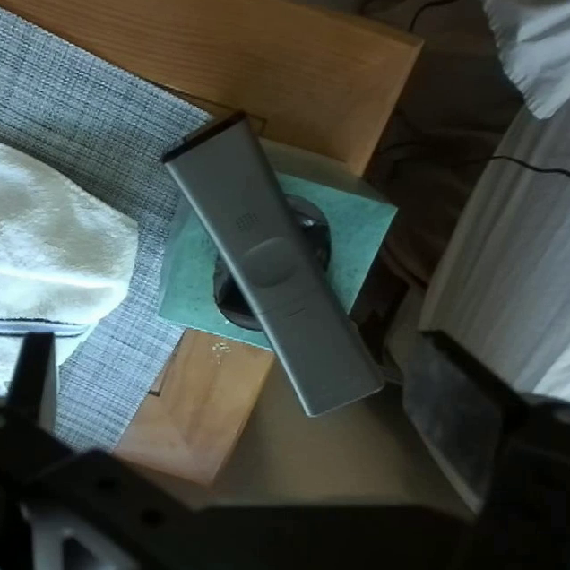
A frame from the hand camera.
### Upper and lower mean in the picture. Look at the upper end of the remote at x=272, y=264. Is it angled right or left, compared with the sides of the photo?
Left.

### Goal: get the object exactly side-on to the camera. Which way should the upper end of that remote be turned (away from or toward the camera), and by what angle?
Turn it away from the camera by 26 degrees.

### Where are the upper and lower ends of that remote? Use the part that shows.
x=198, y=130 and x=351, y=404

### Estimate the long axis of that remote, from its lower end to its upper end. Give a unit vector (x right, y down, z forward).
(-0.42, -0.79, -0.45)

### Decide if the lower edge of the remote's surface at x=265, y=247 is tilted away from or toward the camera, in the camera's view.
Away from the camera.

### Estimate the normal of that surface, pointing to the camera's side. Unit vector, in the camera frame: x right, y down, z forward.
(0.20, 0.40, -0.89)

